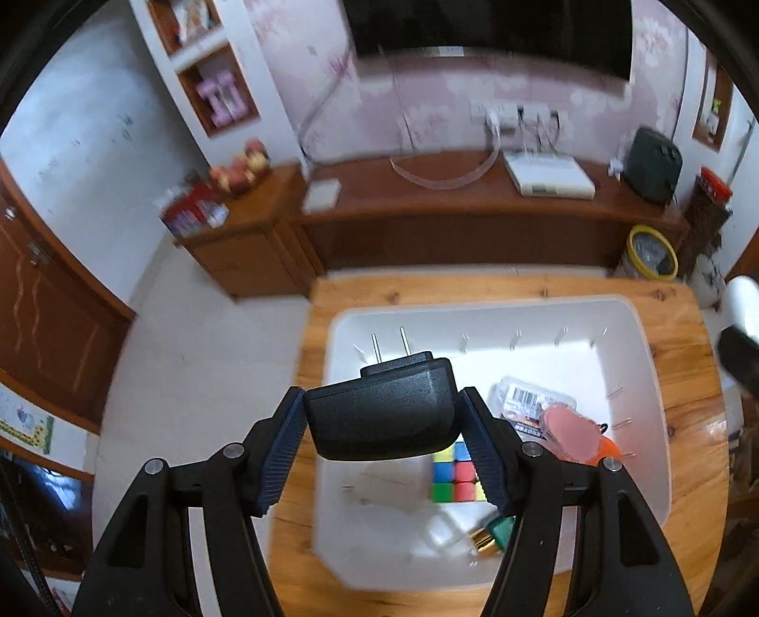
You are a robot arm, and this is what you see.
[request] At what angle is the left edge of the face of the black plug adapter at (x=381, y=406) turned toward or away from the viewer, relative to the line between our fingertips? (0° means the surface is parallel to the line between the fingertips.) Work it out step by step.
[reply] Normal (right, down, forward): (-0.15, -0.30, -0.94)
Line between the fingertips: (1.00, 0.01, 0.01)
Result: 9 degrees away from the viewer
